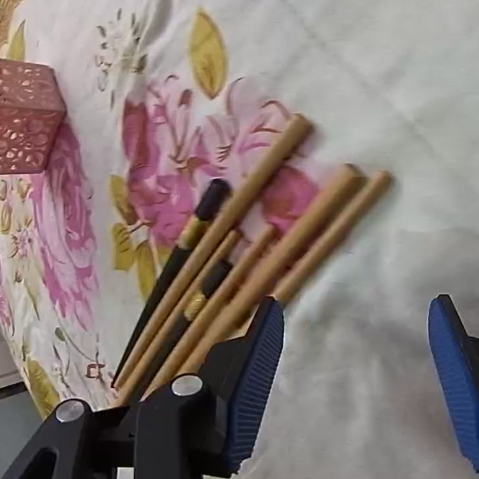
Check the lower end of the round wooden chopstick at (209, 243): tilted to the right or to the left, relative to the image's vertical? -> to the left
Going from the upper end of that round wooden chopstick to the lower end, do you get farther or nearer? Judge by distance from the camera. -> farther
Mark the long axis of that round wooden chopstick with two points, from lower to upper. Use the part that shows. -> (122, 374) and (306, 118)
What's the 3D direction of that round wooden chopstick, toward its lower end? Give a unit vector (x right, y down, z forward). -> (-0.52, 0.65, 0.55)
